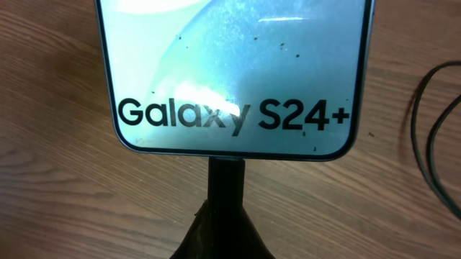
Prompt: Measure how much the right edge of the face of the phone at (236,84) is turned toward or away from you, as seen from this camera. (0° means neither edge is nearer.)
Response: 6° toward me

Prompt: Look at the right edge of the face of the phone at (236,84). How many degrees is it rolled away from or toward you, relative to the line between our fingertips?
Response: 7° toward me

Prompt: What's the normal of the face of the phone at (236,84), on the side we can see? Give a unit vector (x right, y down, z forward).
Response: x=-0.13, y=0.28, z=-0.95

